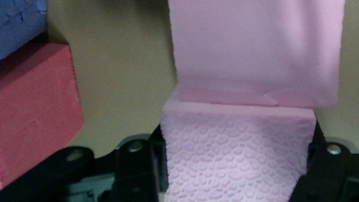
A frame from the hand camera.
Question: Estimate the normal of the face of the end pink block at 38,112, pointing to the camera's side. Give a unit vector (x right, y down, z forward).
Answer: x=0.94, y=0.13, z=-0.31

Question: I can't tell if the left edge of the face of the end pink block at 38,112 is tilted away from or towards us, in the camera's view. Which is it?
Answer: Towards us.

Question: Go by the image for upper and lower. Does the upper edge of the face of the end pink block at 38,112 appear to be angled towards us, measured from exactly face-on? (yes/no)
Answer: Yes.

